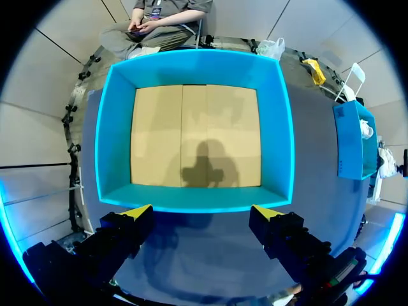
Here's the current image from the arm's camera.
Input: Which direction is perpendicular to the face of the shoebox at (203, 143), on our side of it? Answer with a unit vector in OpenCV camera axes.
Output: (0.02, -0.02, -1.00)
